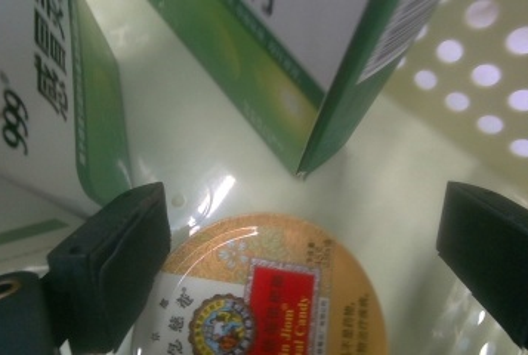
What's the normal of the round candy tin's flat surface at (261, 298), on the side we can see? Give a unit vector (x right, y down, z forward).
[0.08, -0.28, -0.96]
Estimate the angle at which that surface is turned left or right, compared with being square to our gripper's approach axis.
right by 7°
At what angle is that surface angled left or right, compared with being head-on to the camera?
right by 4°
